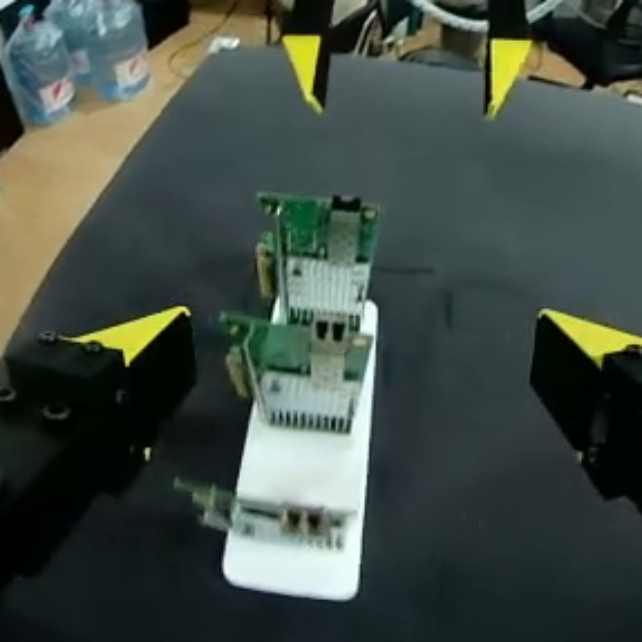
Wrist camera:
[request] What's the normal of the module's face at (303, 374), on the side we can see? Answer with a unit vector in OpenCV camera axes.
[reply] [-0.12, 0.83, -0.55]
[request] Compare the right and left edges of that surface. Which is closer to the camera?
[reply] Right
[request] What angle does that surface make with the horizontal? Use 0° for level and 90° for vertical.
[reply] 87 degrees
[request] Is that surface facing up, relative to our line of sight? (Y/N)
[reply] N
